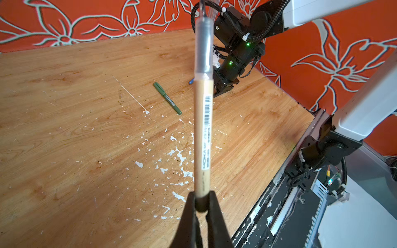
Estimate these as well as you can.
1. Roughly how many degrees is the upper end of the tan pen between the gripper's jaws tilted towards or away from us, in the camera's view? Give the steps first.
Ends: upper (207, 14); lower (201, 211)
Axis, lower to upper (right, down, forward): x=0.03, y=-0.98, z=-0.19
Result: 11 deg towards
